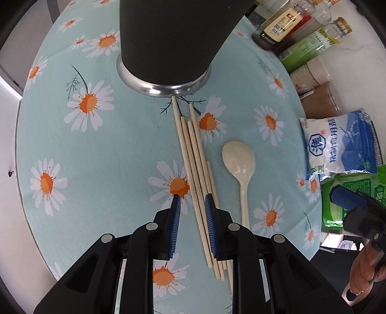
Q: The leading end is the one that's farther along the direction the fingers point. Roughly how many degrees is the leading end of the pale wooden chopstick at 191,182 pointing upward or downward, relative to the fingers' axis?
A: upward by 72°
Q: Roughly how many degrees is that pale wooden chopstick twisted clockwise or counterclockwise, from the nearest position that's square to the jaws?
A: counterclockwise by 13°
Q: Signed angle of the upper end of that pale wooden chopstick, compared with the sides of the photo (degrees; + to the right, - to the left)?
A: -12
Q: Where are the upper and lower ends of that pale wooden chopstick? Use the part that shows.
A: 173,96 and 210,267
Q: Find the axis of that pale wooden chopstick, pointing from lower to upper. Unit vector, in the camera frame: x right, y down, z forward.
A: [-0.21, -0.97, 0.08]
